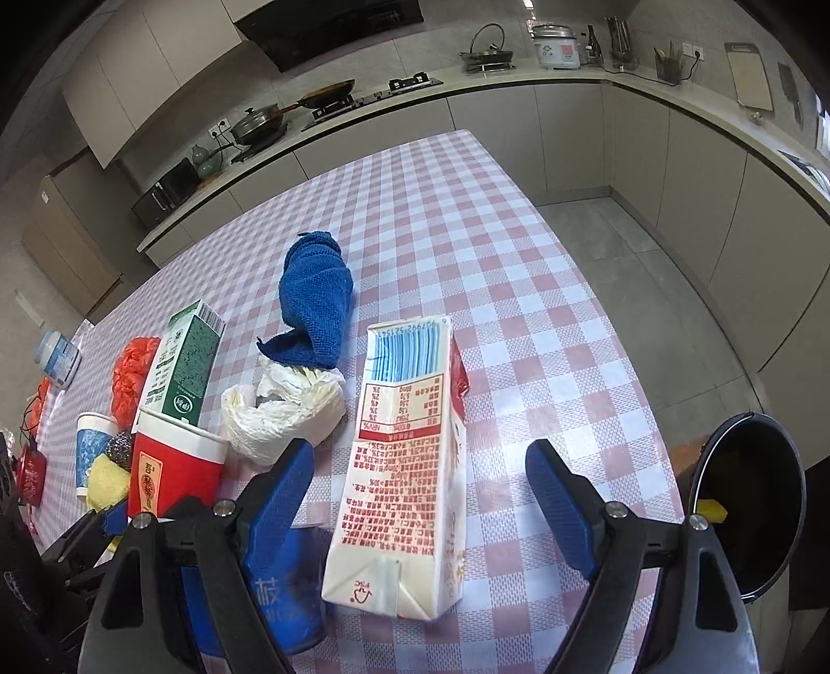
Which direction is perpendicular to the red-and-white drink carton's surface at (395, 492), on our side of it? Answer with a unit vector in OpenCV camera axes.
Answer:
[-0.33, -0.60, -0.73]
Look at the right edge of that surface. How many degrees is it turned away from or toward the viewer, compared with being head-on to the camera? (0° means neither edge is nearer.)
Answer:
23 deg toward.
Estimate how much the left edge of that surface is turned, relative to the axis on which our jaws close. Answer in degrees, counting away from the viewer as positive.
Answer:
19
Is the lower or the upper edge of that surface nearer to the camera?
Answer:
Lower.
